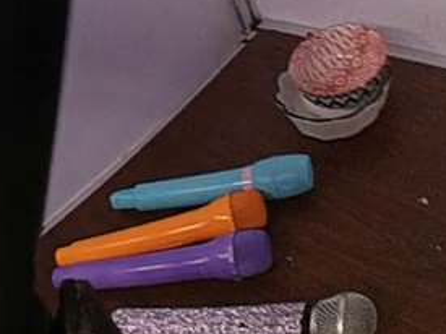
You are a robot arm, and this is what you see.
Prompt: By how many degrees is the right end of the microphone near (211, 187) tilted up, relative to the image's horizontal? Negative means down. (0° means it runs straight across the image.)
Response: 10

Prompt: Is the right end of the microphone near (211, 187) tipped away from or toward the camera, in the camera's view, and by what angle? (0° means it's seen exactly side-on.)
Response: 22° toward the camera

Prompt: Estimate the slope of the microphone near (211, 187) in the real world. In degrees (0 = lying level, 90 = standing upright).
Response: 5°

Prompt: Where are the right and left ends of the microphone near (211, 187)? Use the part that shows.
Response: (312, 166) and (110, 203)

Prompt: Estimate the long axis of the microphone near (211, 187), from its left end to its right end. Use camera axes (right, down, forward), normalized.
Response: x=0.93, y=-0.17, z=-0.33

